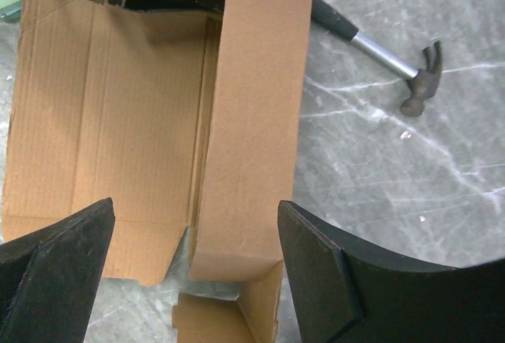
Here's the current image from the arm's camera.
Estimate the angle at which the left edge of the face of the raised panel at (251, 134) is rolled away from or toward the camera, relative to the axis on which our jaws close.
7° toward
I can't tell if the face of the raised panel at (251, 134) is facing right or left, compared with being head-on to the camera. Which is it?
right
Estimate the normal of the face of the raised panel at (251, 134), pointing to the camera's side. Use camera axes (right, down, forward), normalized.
x=0.26, y=-0.03, z=-0.97
